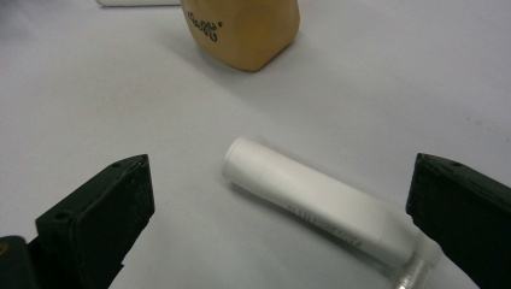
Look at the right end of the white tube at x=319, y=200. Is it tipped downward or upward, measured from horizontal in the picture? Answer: Down.
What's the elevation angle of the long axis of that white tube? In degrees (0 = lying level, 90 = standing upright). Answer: 2 degrees.
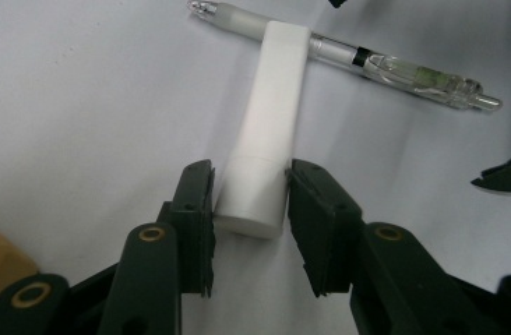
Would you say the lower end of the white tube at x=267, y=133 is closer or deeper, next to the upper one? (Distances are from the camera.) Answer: Closer.
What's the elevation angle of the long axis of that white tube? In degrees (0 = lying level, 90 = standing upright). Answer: 2 degrees.
